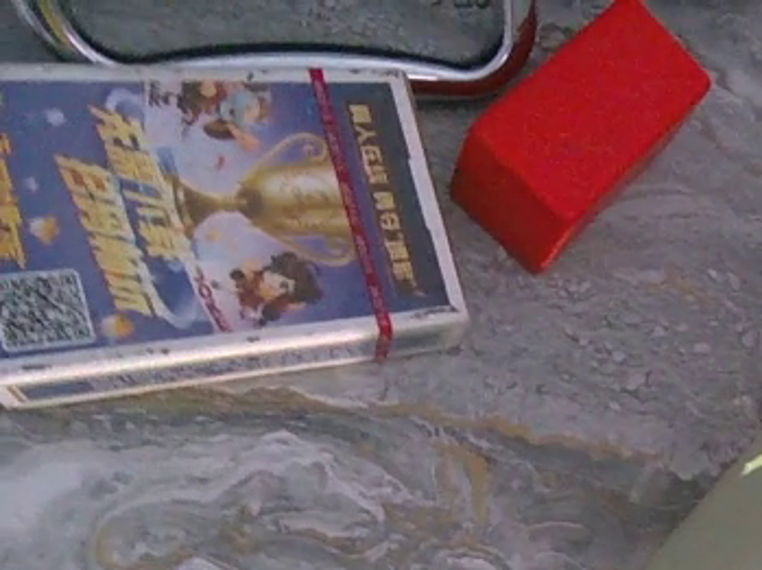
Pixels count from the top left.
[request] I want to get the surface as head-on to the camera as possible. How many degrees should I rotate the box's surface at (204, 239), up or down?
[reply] Turn it 26 degrees down.
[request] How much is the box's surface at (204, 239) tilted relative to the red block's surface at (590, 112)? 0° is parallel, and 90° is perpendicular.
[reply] 2 degrees.
